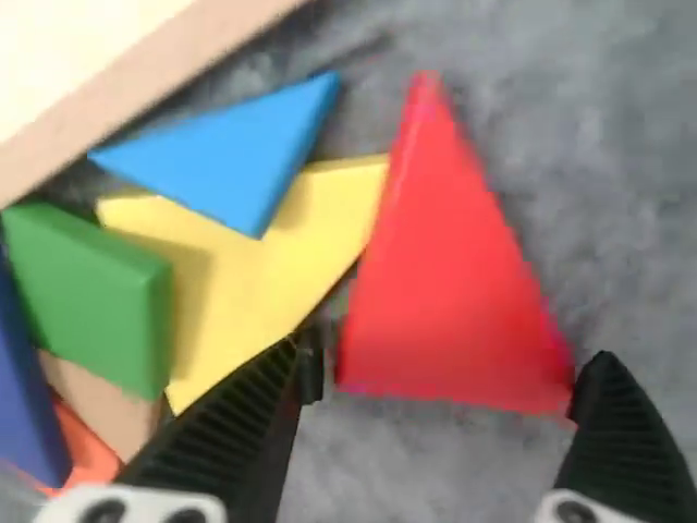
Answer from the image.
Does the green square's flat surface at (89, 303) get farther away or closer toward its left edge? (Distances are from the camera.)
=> Farther away.
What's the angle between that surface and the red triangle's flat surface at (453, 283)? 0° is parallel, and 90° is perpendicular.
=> 18 degrees.
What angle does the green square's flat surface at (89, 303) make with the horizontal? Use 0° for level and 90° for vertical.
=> 17 degrees.
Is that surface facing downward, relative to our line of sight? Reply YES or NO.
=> YES
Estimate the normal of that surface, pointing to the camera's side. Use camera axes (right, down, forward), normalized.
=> [-0.27, 0.45, -0.85]
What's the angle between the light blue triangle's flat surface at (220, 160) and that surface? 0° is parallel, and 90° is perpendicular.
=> 34 degrees.
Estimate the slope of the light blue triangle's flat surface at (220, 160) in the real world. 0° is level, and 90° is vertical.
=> 30 degrees.
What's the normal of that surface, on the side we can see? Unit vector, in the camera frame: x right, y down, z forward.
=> [-0.01, -0.06, -1.00]
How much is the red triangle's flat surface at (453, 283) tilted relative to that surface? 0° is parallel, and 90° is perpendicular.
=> 30 degrees.
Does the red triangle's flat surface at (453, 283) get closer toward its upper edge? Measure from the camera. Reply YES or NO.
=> YES
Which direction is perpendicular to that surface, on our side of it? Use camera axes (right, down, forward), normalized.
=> [0.05, 0.44, -0.90]
